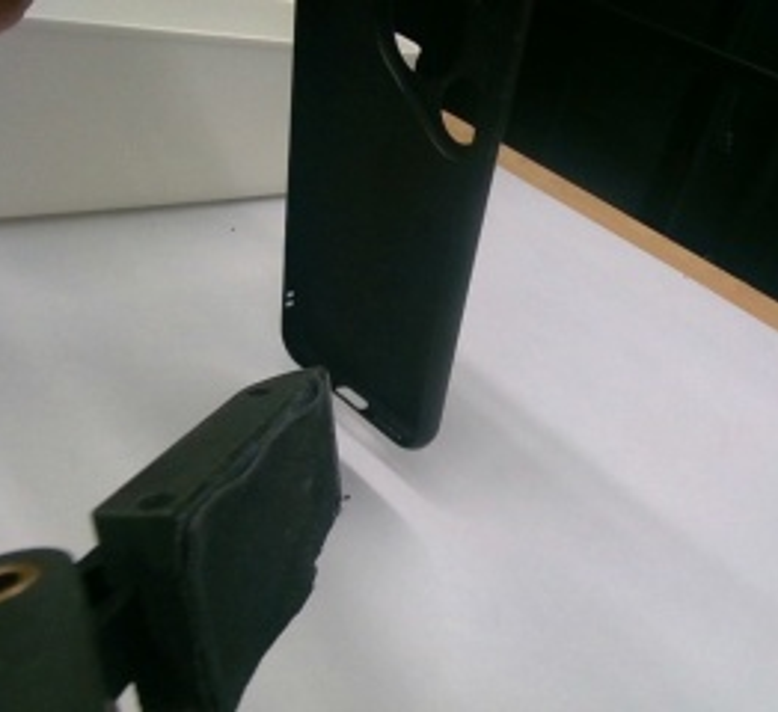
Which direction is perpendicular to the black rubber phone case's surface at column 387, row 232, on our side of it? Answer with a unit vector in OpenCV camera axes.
(-0.75, 0.29, -0.59)

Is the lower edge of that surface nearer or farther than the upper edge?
farther

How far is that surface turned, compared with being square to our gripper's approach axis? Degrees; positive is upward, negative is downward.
-3

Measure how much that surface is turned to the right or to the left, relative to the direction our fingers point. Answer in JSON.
{"direction": "left", "degrees": 36}

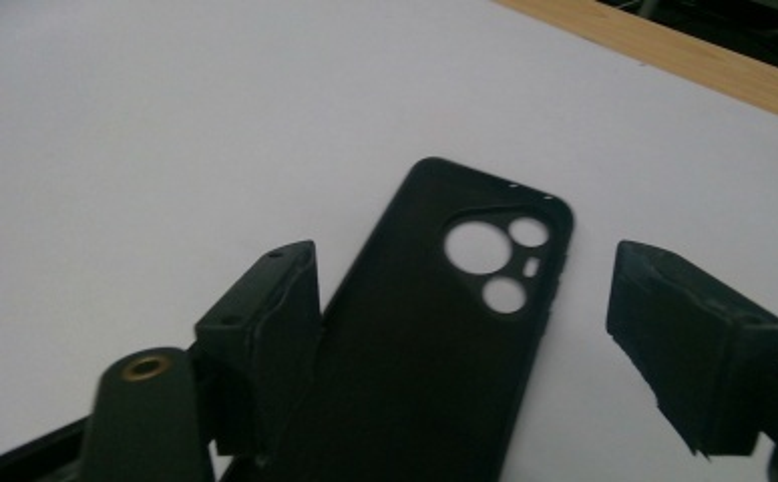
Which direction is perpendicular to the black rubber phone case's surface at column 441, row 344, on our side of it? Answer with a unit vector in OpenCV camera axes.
(-0.03, -0.56, -0.83)

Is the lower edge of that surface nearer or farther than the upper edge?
nearer

